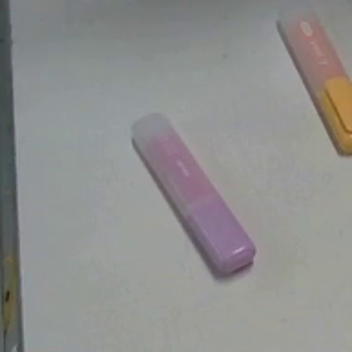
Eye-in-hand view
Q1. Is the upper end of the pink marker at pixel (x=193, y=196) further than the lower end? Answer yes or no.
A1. Yes

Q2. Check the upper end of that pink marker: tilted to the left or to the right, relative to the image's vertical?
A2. To the left

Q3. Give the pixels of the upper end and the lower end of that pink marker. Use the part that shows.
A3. (x=140, y=119) and (x=242, y=269)

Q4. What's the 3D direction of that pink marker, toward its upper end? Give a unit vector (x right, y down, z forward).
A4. (-0.41, -0.62, 0.66)

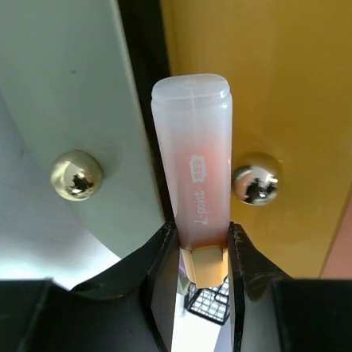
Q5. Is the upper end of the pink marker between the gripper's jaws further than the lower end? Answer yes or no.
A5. No

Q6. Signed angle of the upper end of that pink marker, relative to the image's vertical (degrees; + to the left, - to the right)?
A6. 6

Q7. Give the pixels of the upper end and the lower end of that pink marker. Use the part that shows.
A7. (x=188, y=75) and (x=210, y=286)

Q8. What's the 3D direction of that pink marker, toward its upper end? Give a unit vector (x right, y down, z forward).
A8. (-0.13, -0.76, -0.64)

